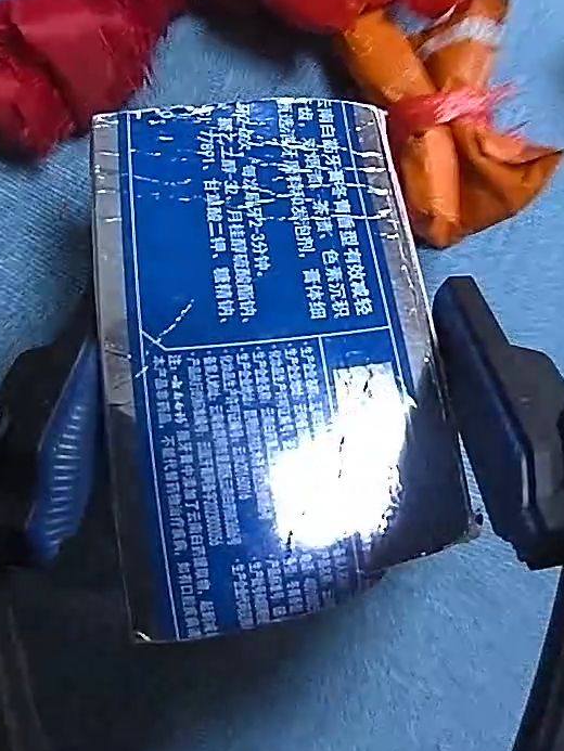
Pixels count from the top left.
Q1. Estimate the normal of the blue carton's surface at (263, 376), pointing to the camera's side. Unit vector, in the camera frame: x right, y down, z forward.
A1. (0.21, -0.11, -0.97)

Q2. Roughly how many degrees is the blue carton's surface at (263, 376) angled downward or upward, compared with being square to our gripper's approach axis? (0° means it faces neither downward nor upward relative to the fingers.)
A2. 44 degrees up

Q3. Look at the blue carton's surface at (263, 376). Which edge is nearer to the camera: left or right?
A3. Left

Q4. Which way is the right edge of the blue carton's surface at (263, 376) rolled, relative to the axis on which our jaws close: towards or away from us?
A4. Away

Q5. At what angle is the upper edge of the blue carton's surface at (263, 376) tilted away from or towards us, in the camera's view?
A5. 6 degrees away

